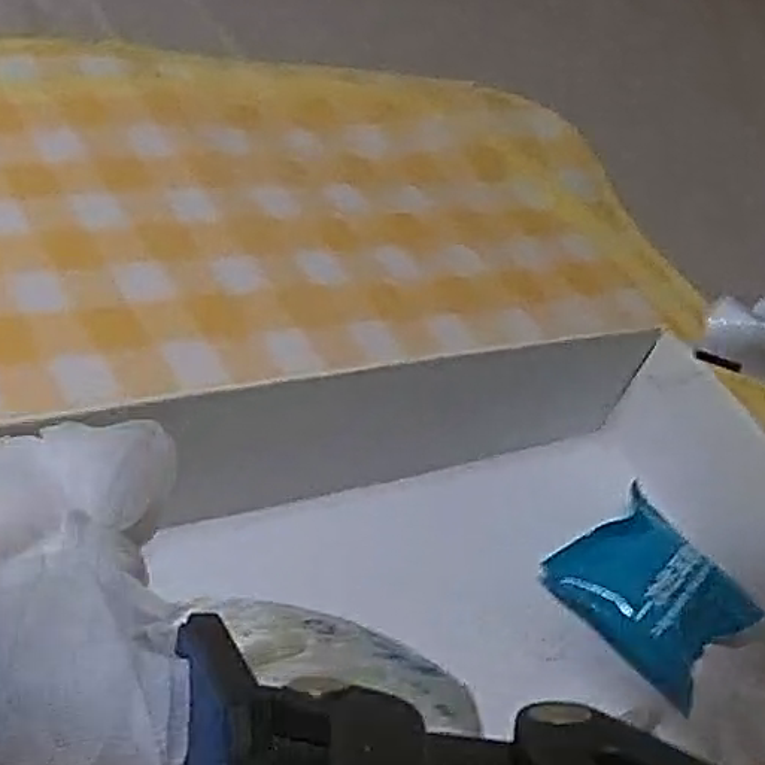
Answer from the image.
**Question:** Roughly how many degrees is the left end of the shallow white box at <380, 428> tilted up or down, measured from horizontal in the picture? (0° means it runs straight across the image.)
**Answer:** 11 degrees down.

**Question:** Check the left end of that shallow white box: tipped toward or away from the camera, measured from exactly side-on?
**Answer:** Toward.

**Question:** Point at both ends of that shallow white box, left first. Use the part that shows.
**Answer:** <93, 482> and <663, 370>

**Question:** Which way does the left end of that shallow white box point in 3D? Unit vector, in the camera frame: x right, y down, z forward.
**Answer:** x=-0.76, y=0.12, z=-0.64

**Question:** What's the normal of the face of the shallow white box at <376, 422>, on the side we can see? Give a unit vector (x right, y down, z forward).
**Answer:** x=0.58, y=0.56, z=-0.59

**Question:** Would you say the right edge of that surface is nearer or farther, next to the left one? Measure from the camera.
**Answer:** Farther.

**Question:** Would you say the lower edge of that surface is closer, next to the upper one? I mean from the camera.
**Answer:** No.

